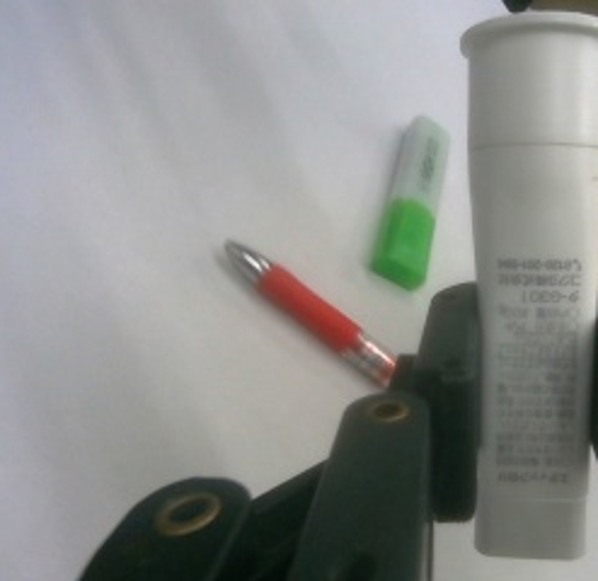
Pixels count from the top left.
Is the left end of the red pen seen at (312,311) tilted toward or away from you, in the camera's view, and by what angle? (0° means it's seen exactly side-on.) Away by 1°
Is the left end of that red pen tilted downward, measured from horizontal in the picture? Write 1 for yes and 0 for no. 0
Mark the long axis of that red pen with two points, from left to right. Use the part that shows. (226,243) and (392,375)
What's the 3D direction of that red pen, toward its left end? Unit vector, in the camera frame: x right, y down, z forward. x=-0.76, y=-0.64, z=0.06
